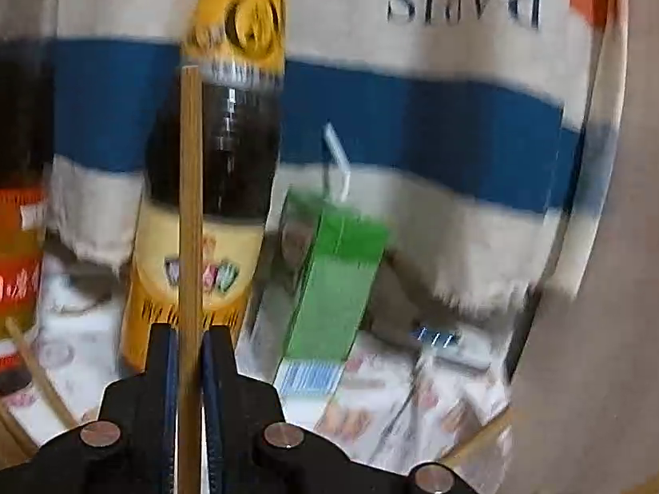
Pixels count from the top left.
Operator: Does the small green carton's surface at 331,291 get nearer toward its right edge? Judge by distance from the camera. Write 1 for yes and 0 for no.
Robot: 0
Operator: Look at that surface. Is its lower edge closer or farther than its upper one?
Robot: farther
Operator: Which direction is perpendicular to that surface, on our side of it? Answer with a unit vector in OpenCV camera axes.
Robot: (0.34, 0.30, -0.89)
